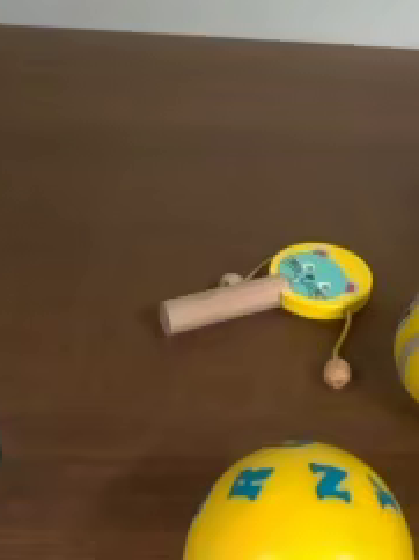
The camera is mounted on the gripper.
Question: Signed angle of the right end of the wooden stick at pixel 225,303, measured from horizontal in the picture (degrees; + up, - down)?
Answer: 13

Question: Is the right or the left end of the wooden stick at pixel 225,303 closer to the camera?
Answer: left

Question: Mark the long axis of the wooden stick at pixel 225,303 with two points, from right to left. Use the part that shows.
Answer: 287,288 and 160,318

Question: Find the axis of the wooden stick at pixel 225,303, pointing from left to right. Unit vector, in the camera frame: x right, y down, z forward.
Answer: [0.93, -0.19, 0.32]

